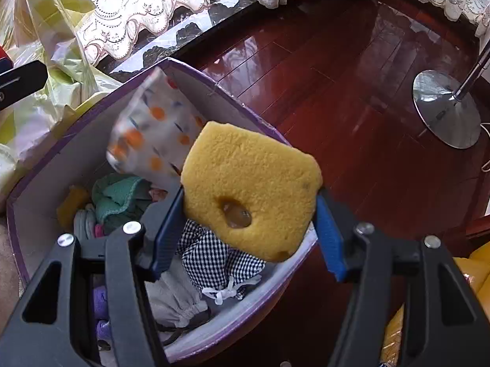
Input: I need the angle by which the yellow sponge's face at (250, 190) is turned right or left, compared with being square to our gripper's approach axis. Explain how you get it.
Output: Normal (right, down, forward): x=-0.10, y=-0.17, z=-0.98
Fingers: x=0.02, y=-0.50, z=0.87
Result: 6 deg left
